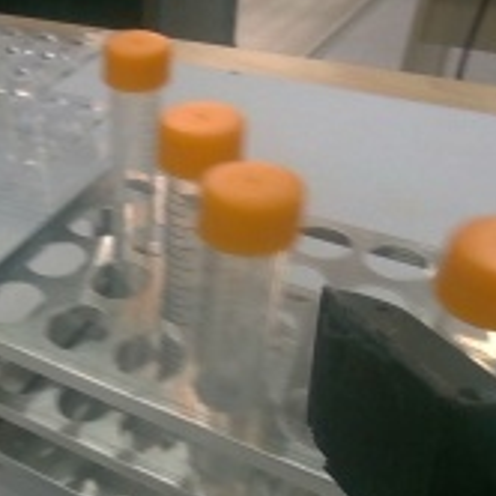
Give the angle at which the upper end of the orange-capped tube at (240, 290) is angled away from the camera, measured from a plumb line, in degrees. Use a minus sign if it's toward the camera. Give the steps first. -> Ends: upper (258, 164); lower (223, 411)
Axis, lower to upper (right, down, forward): (0.10, -0.80, -0.59)
Up: (0.09, -0.81, -0.58)
Result: -1
